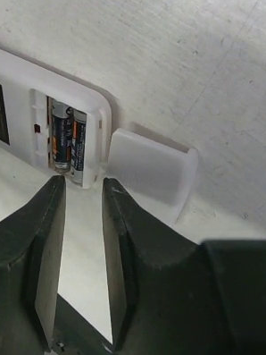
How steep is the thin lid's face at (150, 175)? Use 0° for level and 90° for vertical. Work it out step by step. Normal (right, down, forward): [-0.48, 0.57, -0.67]
Up: [-0.50, 0.57, -0.65]
Result: 2°
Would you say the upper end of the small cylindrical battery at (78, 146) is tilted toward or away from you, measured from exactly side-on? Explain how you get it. Ends: upper (80, 109); lower (76, 182)
Axis, lower to upper (right, down, forward): [0.14, -0.70, -0.70]
Result: toward
